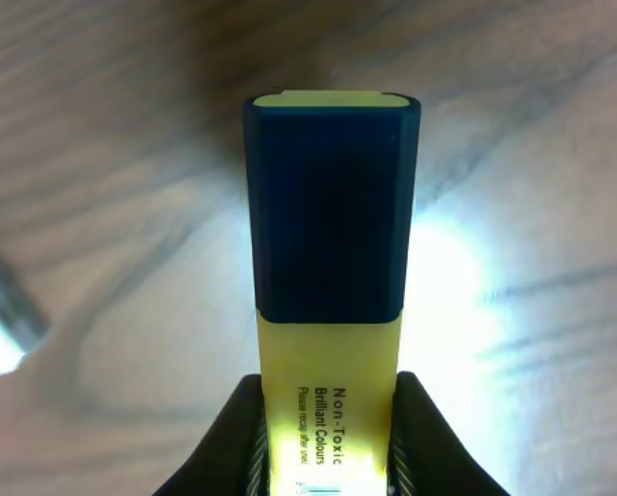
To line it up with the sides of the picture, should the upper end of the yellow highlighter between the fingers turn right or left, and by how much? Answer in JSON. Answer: {"turn": "right", "degrees": 1}
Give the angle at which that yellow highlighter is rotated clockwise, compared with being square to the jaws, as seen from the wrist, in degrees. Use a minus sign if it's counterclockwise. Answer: -1
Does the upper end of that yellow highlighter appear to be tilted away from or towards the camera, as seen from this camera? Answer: towards
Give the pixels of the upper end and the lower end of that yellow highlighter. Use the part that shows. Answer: (x=325, y=91) and (x=330, y=495)
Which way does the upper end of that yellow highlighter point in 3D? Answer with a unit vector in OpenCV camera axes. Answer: (-0.03, -0.92, -0.39)
